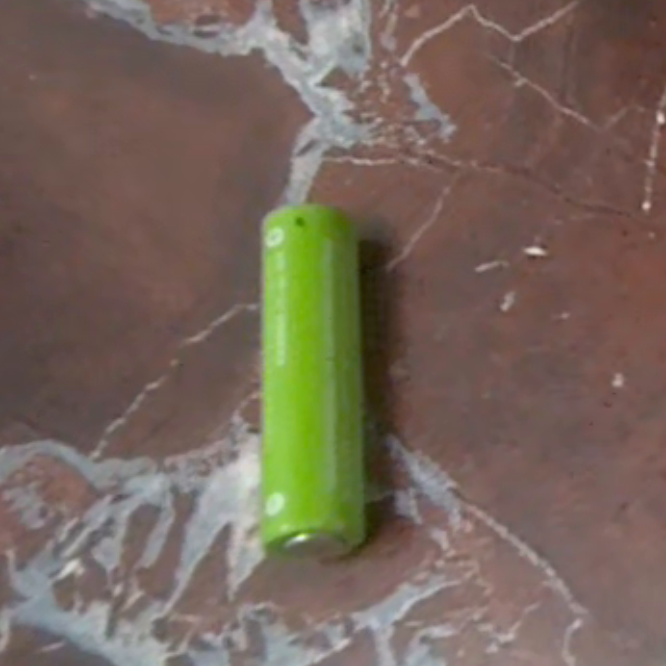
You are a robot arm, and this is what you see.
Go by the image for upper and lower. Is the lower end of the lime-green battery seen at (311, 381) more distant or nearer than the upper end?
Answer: Nearer.
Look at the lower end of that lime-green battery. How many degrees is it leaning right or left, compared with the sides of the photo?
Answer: 0°.
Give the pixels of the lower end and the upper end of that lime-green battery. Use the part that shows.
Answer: (312, 559) and (310, 206)
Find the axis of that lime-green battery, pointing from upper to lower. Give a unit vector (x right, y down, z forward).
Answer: (0.02, 0.88, -0.47)
